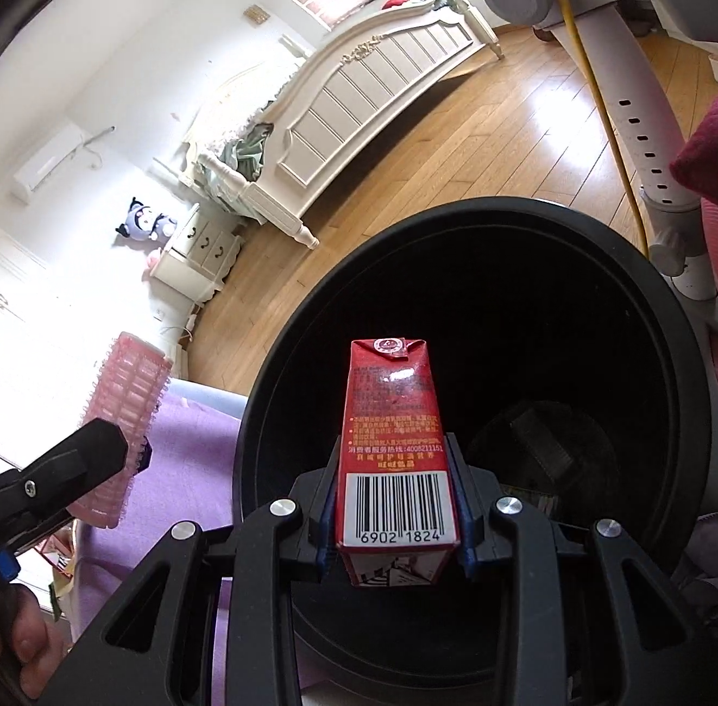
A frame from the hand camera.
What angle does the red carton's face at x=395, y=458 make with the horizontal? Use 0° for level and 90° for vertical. 36°
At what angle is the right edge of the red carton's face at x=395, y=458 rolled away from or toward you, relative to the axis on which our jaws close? 3° toward me
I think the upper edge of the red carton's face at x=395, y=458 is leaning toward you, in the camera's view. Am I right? no
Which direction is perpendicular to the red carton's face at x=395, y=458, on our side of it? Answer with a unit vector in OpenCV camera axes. (-0.13, -0.75, -0.65)
